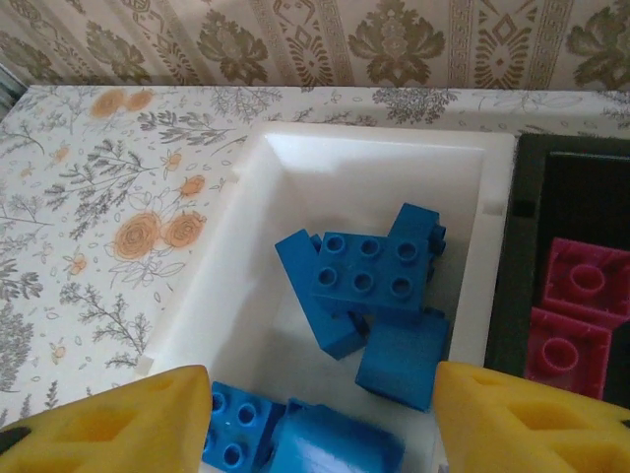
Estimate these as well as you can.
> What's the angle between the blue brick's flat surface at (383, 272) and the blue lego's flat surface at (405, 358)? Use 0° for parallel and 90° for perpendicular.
4°
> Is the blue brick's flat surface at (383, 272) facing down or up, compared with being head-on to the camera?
up
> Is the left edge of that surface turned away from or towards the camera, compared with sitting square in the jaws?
away from the camera
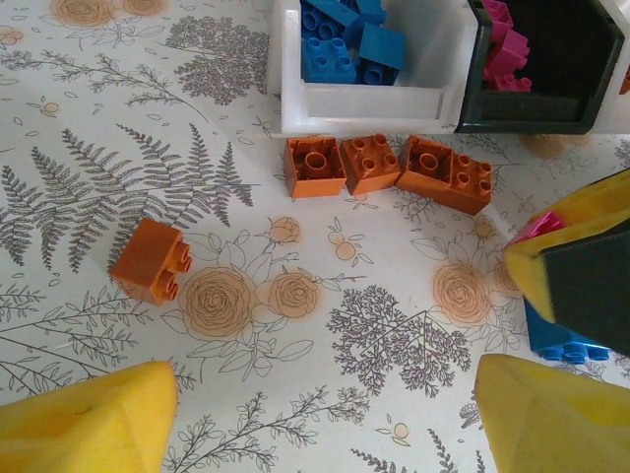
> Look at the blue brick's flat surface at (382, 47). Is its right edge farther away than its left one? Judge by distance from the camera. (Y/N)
Y
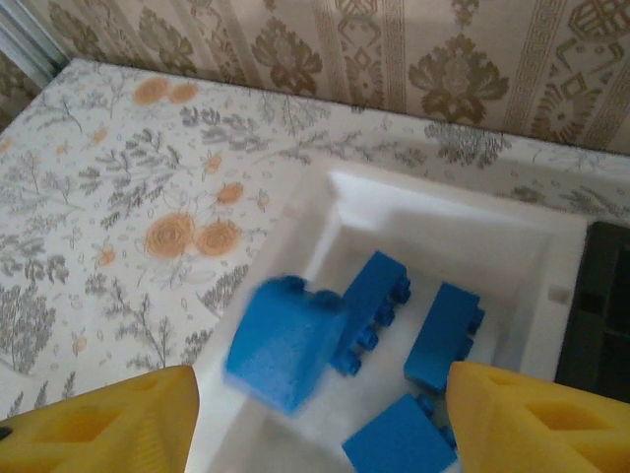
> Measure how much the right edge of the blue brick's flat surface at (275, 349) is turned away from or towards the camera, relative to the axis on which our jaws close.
towards the camera by 8°
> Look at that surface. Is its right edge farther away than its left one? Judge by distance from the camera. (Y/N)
N
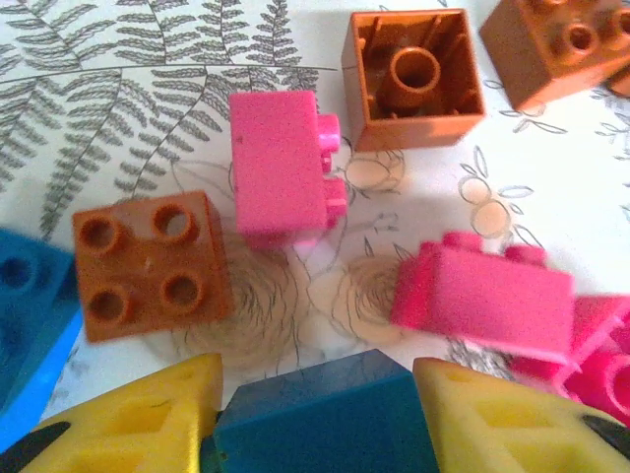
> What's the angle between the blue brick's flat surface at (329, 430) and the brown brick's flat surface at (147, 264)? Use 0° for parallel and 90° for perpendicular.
4°
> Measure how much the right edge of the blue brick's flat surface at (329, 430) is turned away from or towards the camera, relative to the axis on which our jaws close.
away from the camera by 6°
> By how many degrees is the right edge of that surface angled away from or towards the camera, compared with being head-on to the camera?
away from the camera by 7°
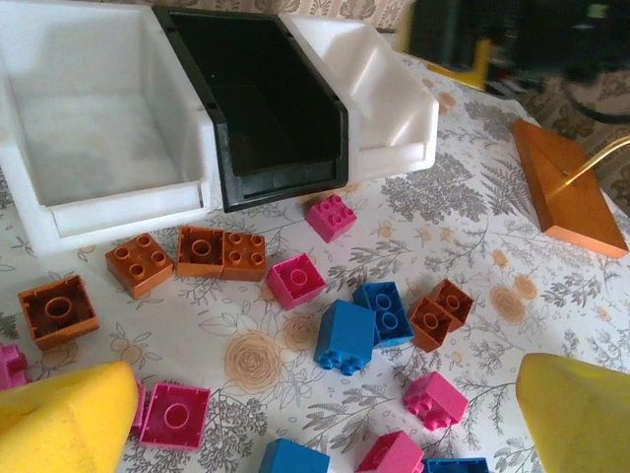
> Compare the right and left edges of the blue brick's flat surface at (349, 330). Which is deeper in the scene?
the right edge
